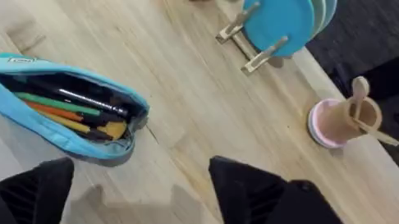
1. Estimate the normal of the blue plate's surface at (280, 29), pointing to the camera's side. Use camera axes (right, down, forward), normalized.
(-0.64, 0.52, -0.56)
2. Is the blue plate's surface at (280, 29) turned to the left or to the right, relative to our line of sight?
to the left
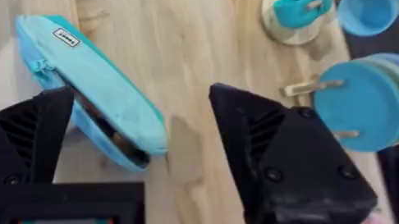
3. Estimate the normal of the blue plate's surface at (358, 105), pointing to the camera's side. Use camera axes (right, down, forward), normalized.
(-0.85, 0.16, -0.50)
